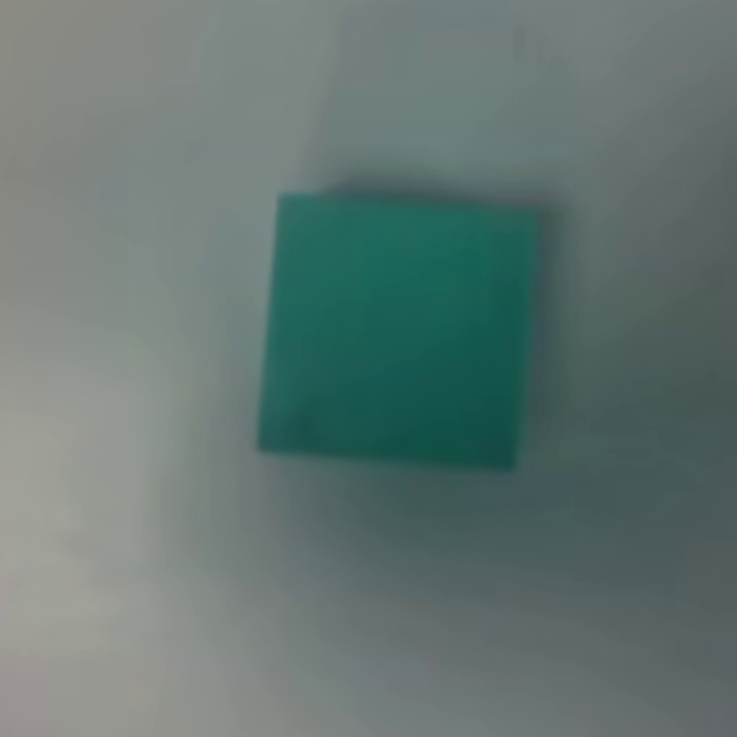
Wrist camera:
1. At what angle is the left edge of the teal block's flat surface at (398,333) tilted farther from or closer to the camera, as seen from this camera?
Closer to the camera by 1 deg
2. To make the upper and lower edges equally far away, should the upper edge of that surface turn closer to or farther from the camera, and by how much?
Turn it closer to the camera by 2 deg
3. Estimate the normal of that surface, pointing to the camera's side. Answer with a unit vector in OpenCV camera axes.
x=0.00, y=-0.01, z=-1.00
